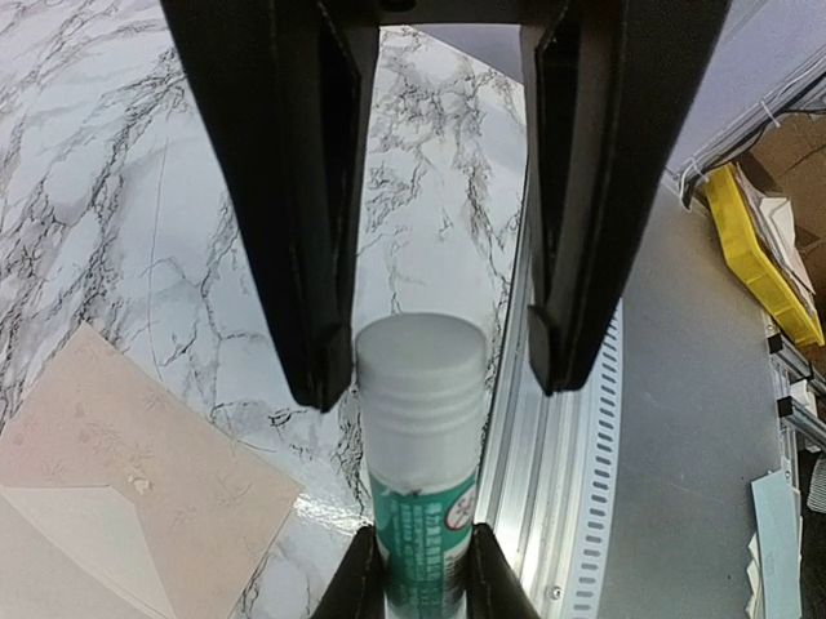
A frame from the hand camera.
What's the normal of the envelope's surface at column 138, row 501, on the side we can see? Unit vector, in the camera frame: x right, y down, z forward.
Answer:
x=0.37, y=-0.40, z=-0.84
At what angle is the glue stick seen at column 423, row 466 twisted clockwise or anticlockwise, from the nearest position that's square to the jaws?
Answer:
0°
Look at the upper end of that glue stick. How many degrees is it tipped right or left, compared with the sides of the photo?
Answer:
2° left
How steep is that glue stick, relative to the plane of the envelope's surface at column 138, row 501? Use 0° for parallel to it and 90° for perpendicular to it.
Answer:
42°
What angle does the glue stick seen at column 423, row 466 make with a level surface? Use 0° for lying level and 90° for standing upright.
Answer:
42°
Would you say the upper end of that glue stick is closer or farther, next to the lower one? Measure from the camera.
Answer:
Closer
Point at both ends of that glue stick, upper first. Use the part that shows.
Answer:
column 419, row 314 and column 427, row 618
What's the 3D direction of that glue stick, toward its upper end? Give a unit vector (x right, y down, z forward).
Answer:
x=-0.03, y=-0.93, z=-0.36
